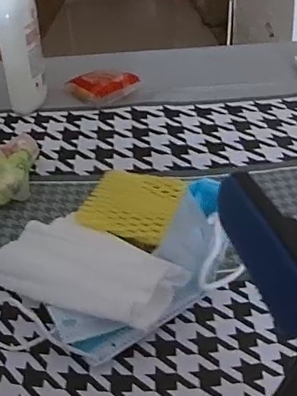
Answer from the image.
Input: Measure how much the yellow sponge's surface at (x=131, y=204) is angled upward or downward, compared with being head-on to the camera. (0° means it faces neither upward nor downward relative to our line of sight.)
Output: 46 degrees upward
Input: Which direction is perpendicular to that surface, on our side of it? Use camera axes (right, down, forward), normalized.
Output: (0.02, -0.73, -0.68)
